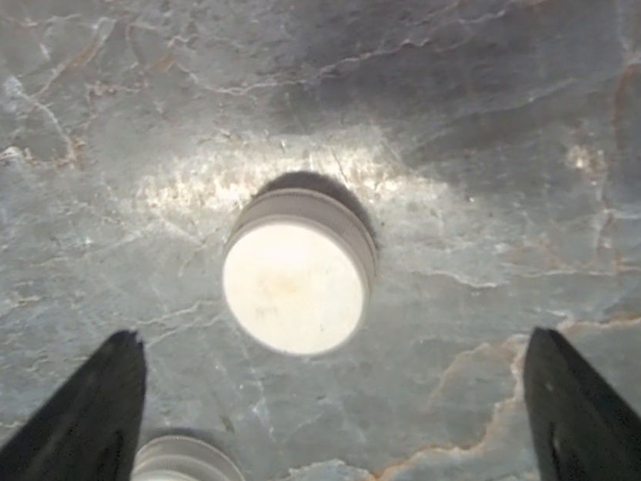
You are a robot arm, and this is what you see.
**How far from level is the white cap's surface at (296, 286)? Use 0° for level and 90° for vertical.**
3°

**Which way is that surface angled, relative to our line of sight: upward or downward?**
Down

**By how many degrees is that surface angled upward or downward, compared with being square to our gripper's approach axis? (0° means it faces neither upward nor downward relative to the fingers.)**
Up by 12°

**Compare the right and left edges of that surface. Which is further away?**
Left

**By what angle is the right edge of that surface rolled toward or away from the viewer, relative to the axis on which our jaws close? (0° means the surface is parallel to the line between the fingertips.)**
Toward by 10°

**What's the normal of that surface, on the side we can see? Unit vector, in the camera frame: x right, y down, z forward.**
(-0.19, 0.51, -0.84)

